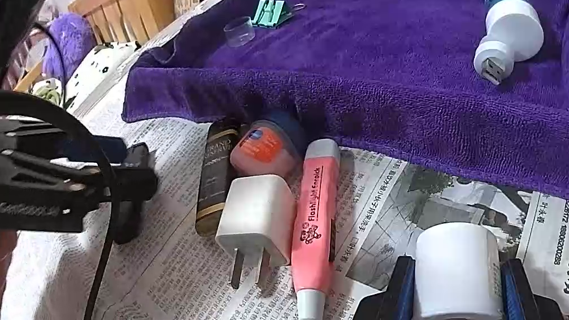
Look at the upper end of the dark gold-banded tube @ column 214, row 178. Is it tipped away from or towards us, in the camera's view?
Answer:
away
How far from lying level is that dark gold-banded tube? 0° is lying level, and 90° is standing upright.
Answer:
1°
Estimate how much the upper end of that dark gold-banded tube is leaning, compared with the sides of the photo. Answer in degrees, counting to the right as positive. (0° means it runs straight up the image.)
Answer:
9
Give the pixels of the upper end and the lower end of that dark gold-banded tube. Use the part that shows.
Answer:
column 225, row 121 and column 207, row 236
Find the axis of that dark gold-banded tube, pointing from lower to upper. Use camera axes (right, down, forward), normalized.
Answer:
x=-0.01, y=-0.67, z=0.74
